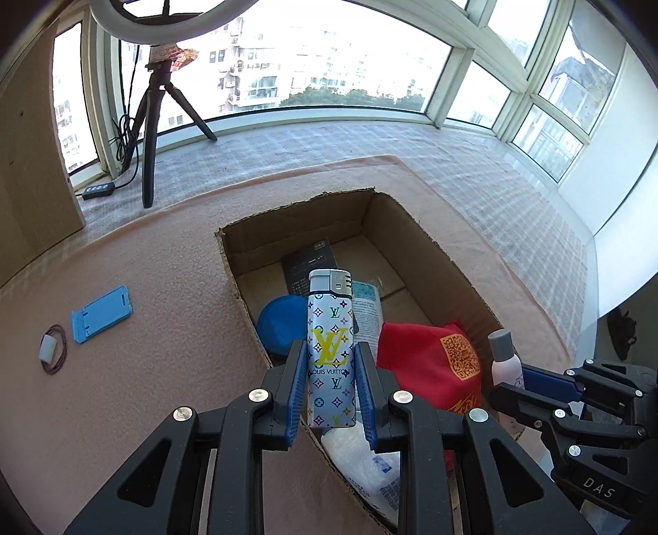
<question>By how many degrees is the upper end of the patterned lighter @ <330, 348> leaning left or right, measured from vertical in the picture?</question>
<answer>0 degrees</answer>
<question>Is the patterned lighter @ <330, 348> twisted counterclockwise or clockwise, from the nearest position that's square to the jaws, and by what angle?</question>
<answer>1 degree counterclockwise</answer>
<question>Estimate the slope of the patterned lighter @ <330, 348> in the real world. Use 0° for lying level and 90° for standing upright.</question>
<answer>10 degrees</answer>
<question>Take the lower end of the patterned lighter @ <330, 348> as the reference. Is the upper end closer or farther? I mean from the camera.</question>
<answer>farther</answer>
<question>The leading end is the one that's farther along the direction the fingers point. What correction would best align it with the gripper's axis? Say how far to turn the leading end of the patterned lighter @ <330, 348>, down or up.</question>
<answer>turn it 51 degrees down</answer>
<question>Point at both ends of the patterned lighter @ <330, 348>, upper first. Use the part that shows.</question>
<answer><330, 269> and <331, 427></answer>
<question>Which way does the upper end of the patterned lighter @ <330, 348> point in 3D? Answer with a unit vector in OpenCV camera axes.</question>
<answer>[0.00, -0.89, 0.46]</answer>
